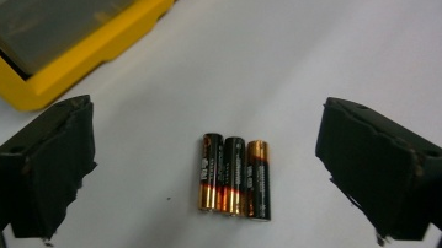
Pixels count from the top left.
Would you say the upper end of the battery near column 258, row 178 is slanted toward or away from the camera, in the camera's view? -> Away
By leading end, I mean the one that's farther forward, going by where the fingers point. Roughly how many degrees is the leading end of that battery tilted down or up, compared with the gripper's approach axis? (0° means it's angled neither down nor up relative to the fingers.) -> 47 degrees up
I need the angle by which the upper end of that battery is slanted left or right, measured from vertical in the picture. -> 0 degrees
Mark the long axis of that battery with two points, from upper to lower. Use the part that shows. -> column 258, row 140 and column 258, row 219
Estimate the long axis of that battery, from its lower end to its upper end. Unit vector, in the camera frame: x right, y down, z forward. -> x=0.06, y=-0.93, z=0.36
